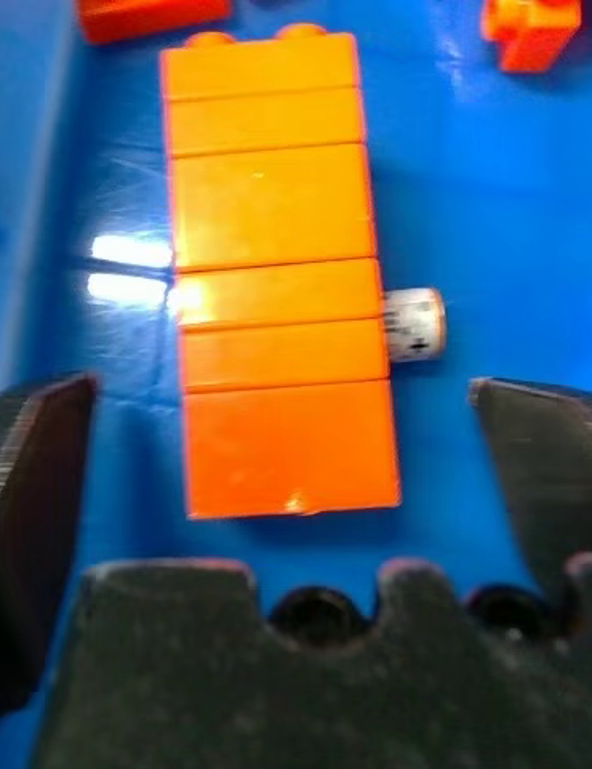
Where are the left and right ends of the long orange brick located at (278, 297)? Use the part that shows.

(176, 305) and (381, 289)

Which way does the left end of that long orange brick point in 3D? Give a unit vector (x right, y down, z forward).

x=-1.00, y=0.08, z=-0.05

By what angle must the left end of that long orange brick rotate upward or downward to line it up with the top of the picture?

turn it 5° up

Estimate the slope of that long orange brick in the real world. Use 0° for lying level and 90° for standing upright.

3°

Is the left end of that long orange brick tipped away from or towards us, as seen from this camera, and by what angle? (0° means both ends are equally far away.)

2° towards

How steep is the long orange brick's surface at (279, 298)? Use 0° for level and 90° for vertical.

3°

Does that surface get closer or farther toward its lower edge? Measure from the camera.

closer

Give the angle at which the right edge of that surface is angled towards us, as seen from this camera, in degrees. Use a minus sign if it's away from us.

-1

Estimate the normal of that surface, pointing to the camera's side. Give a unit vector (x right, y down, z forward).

x=0.04, y=-0.13, z=-0.99

